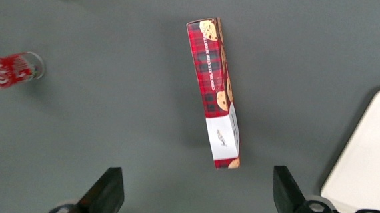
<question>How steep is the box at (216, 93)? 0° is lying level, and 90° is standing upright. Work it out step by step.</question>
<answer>Ends: lower (227, 169); upper (205, 18)
Axis, upper to lower (right, down, forward): (0.17, 0.94, 0.29)
Up: (-0.15, 0.32, -0.93)
Result: 0 deg</answer>
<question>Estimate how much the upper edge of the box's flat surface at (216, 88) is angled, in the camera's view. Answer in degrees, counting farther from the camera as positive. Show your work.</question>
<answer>Normal (right, down, forward): (-0.13, 0.32, -0.94)
Result: -15</answer>
